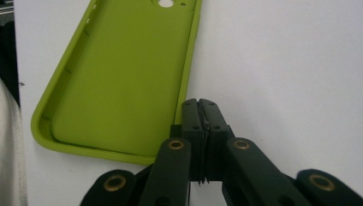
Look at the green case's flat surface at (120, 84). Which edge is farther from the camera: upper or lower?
the upper edge
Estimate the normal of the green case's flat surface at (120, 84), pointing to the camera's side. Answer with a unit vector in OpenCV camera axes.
x=0.04, y=-0.38, z=-0.92
